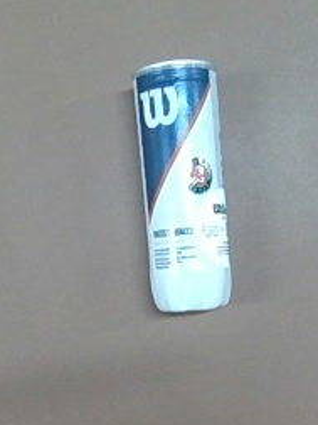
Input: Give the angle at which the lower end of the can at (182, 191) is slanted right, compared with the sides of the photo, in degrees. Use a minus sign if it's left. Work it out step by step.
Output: Ends: lower (188, 310); upper (176, 60)
Result: 3
